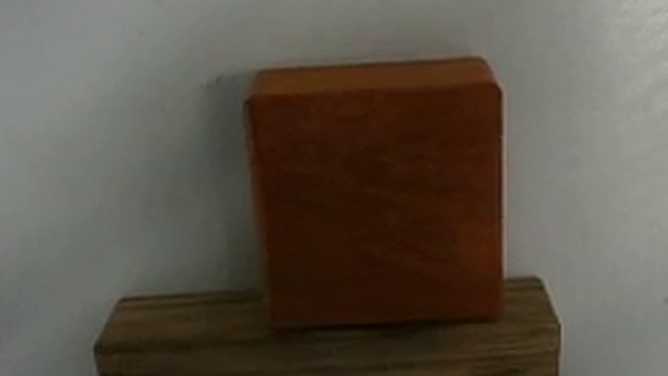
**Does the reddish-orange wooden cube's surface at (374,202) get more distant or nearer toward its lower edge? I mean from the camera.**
More distant

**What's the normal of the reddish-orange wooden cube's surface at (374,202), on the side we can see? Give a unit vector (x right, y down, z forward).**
x=-0.03, y=0.32, z=-0.95

